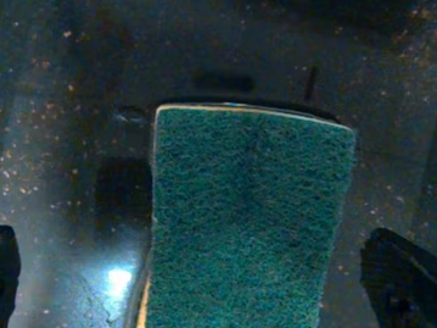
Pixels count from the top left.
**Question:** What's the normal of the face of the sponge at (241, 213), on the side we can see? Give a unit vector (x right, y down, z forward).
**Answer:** (0.03, 0.17, -0.99)

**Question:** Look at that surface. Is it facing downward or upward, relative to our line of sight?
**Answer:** down

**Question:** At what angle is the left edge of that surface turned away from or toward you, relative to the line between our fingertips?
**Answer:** away by 3°

